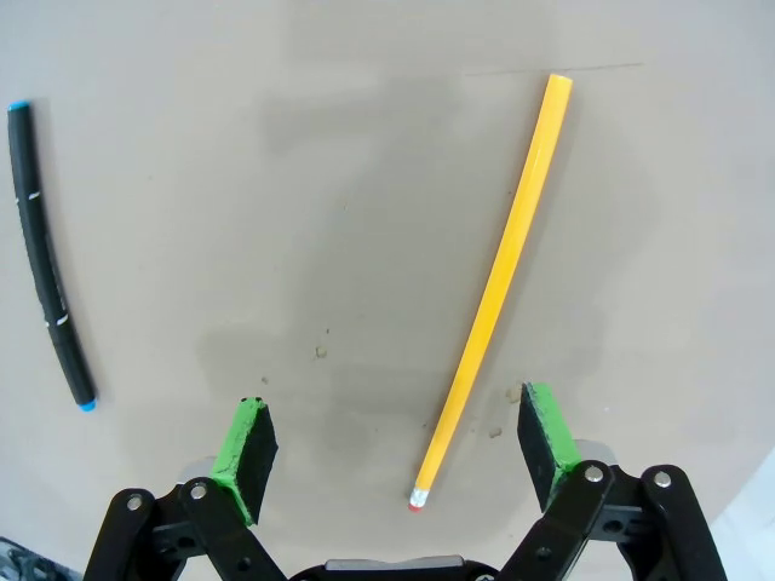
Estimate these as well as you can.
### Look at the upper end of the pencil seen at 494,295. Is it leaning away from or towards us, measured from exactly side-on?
Towards

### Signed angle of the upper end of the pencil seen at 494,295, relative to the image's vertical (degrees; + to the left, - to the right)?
-19

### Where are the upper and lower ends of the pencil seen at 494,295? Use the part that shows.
560,76 and 410,509

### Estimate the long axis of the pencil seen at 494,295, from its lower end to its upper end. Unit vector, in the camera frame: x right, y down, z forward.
(0.20, -0.88, -0.43)

